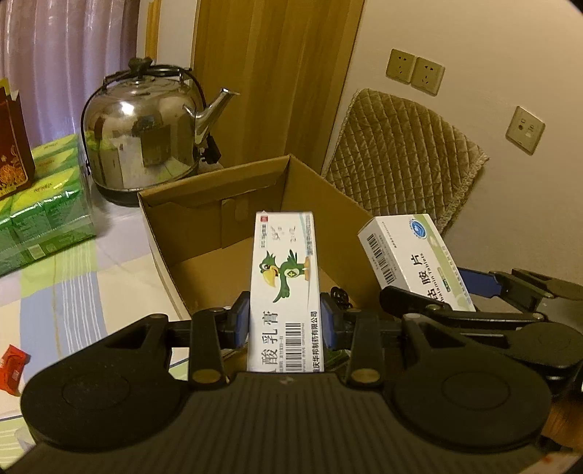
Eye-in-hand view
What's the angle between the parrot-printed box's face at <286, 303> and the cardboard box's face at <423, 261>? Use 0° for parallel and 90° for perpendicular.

18°

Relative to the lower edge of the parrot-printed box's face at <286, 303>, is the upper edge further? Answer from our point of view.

yes

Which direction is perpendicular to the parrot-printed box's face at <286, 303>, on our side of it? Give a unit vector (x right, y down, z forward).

x=0.01, y=-0.50, z=-0.87

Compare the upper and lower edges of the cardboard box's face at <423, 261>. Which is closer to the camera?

the lower edge

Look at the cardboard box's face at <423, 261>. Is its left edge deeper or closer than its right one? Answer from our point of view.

closer

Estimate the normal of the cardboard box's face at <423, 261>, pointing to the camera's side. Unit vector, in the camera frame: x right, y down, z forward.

x=0.31, y=-0.52, z=-0.80

